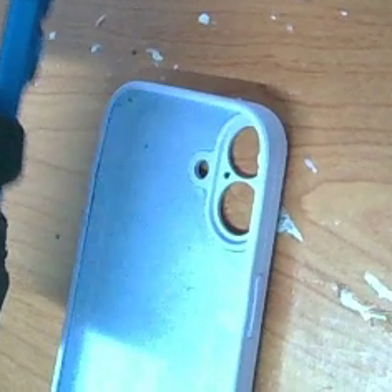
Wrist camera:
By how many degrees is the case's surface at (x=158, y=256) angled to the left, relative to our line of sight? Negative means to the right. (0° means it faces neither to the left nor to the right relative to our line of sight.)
44
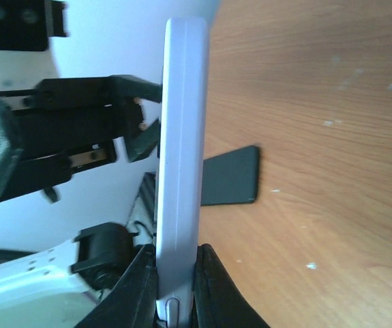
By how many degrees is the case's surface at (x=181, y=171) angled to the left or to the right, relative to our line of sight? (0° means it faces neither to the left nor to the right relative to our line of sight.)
Right by 1 deg
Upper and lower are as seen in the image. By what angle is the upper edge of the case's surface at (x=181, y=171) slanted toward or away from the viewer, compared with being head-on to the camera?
Toward by 7 deg
